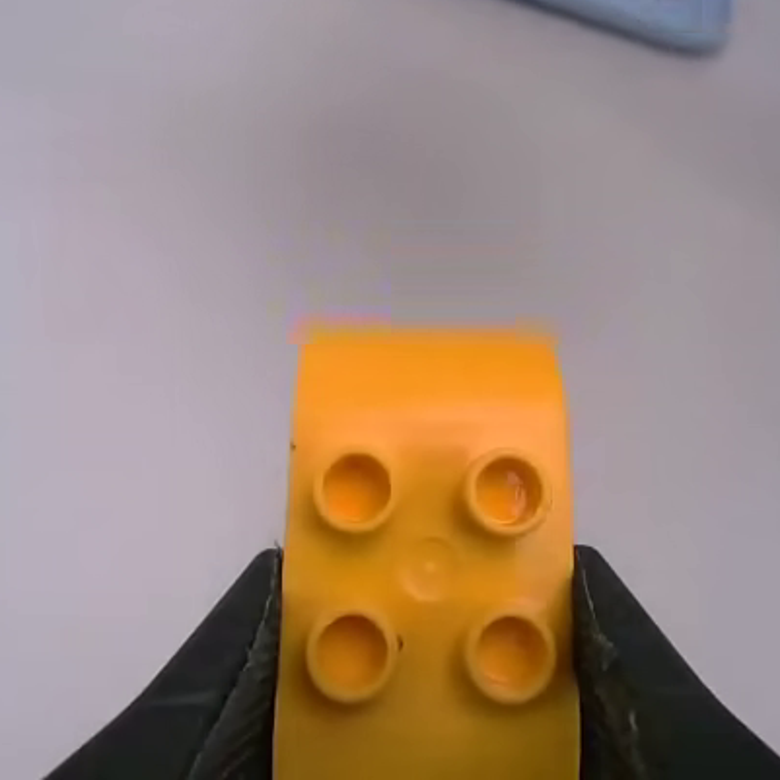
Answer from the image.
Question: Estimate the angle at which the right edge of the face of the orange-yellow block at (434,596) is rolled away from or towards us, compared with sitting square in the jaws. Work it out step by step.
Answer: Normal (right, down, forward): (-0.03, -0.14, -0.99)
Line between the fingertips: (1.00, 0.00, -0.03)
Result: 0°

